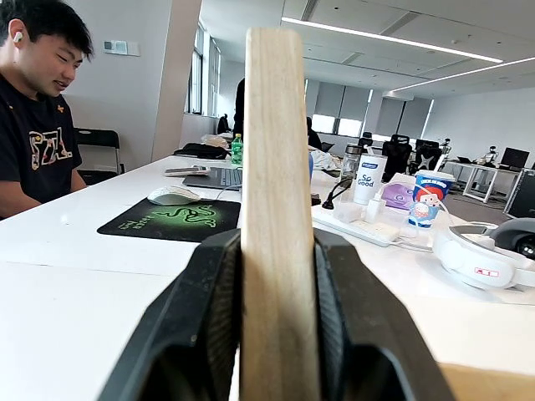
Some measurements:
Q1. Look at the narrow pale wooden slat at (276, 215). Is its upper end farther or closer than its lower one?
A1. Farther

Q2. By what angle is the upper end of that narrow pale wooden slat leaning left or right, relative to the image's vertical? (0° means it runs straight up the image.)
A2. 1° left

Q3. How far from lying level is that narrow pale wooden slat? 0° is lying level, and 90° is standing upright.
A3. 50°

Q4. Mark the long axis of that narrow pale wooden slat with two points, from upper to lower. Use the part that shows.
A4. (272, 28) and (281, 400)

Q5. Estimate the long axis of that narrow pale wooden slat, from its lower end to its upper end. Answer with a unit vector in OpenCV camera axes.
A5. (-0.01, -0.91, 0.41)

